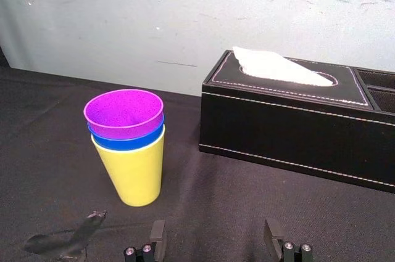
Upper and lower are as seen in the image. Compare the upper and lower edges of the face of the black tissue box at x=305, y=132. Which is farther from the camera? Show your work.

Normal (right, down, forward): (-0.31, 0.56, -0.77)
Result: the lower edge

